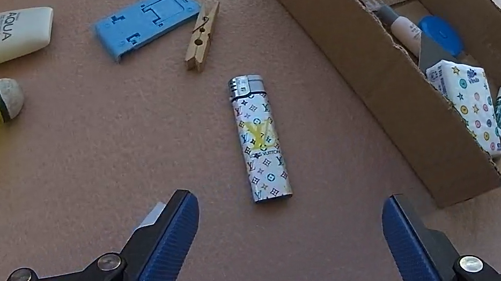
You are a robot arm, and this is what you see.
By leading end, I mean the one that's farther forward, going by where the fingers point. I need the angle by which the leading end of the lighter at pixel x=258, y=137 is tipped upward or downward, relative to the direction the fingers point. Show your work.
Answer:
Ends: upper x=243, y=75; lower x=274, y=199
Axis, lower to upper (right, down, forward): x=-0.22, y=-0.91, z=0.35
Fingers: x=0.10, y=-0.36, z=0.93
Result: 50 degrees upward
